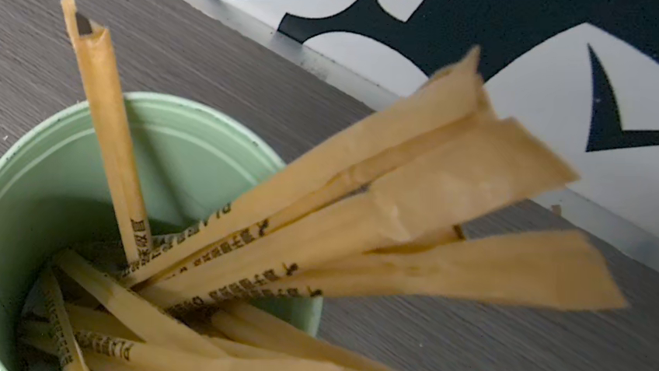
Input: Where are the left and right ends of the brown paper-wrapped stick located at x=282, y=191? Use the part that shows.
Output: x=127, y=282 and x=489, y=68
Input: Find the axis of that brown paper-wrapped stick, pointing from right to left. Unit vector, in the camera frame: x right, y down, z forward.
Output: x=-0.76, y=0.45, z=0.47
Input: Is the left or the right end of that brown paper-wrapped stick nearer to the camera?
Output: The right end.
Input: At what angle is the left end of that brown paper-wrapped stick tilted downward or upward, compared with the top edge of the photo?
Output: Downward by 31 deg.
